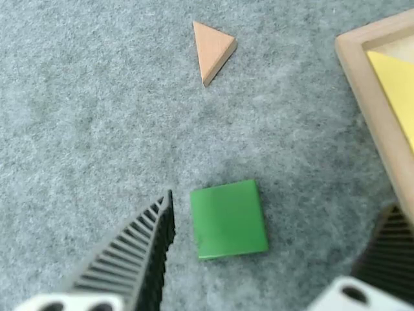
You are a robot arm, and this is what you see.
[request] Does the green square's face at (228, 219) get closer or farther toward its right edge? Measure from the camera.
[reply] Closer
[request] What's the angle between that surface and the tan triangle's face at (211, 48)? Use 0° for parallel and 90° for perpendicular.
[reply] 3 degrees
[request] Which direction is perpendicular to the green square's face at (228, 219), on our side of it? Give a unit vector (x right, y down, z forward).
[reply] x=-0.29, y=-0.24, z=-0.93
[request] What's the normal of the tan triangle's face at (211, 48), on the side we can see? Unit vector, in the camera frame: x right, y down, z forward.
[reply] x=-0.34, y=-0.24, z=-0.91
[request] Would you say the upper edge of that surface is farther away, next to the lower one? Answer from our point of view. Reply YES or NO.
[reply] YES
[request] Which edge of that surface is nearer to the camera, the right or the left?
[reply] Right
